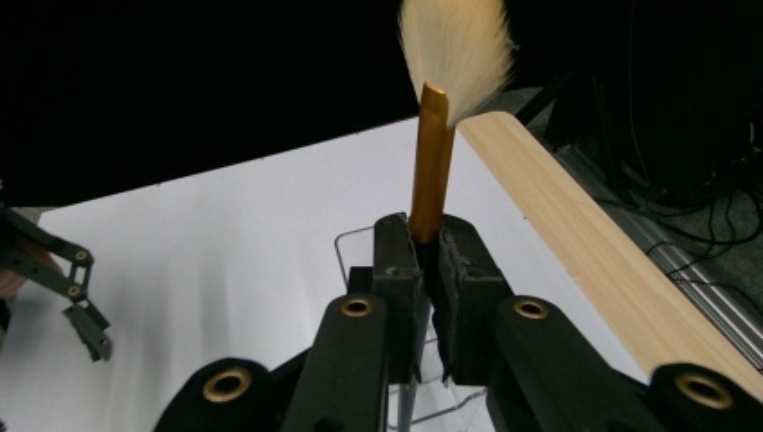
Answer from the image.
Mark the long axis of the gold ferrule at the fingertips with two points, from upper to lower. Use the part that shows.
(440,84) and (425,242)

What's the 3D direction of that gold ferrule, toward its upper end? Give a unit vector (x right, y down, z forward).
x=0.03, y=-0.89, z=-0.45

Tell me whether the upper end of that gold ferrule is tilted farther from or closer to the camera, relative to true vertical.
farther

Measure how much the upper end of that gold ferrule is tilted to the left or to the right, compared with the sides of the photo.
right by 5 degrees

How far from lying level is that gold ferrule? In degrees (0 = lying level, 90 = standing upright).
66 degrees

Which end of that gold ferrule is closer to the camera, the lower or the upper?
upper

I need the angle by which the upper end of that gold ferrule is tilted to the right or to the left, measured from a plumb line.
right by 1 degree

